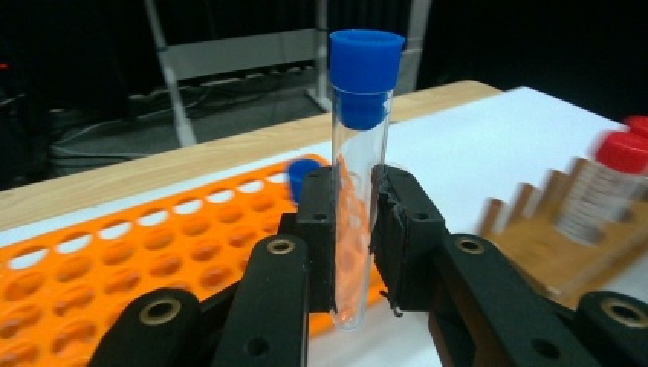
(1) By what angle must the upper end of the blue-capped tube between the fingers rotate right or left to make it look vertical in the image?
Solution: turn it left by 3°
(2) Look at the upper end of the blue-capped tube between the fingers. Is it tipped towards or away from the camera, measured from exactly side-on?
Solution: towards
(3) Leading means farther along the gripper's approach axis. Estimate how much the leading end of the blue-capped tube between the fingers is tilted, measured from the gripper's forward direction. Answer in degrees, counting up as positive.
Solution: -73
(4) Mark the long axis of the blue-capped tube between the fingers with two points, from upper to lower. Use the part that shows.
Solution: x=364, y=29 and x=348, y=329
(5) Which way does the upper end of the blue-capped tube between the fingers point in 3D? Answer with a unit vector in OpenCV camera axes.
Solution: [-0.01, -0.83, -0.56]
